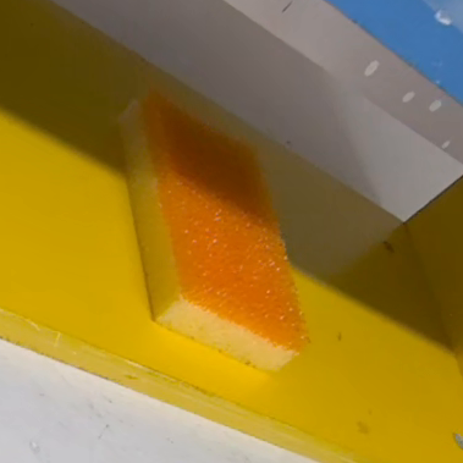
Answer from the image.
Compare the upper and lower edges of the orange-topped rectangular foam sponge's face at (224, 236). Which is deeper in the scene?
upper
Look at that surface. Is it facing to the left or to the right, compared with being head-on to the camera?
right
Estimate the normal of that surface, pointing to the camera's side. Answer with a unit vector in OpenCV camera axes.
[0.66, -0.60, -0.45]
